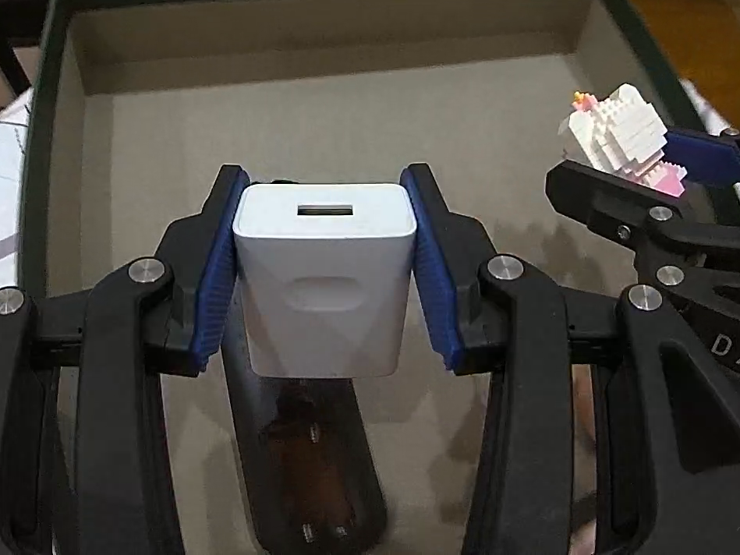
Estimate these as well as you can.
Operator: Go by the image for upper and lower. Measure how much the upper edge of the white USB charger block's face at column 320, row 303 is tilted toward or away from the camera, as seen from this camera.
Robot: toward the camera by 46°
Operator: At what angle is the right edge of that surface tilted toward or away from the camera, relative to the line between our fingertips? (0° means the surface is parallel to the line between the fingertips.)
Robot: toward the camera by 4°
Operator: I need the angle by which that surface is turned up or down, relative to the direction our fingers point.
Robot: down by 1°
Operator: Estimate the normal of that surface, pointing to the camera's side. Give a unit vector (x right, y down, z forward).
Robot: [0.02, 0.68, -0.74]
